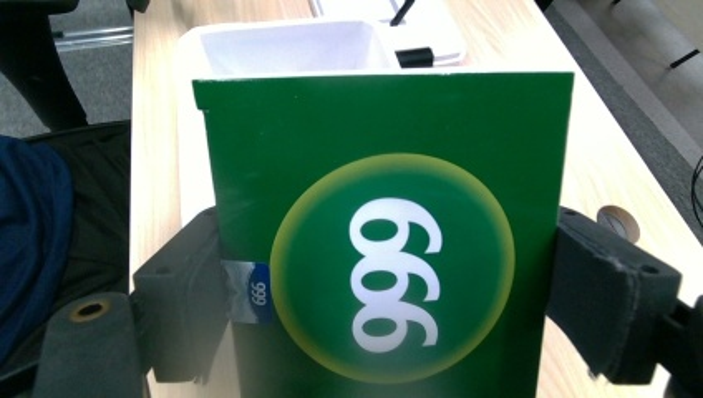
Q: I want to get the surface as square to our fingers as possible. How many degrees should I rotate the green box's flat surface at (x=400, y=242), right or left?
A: 0°
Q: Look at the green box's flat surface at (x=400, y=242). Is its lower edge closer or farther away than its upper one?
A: farther away
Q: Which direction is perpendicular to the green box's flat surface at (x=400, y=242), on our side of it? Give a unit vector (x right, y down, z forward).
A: x=0.01, y=0.26, z=-0.97
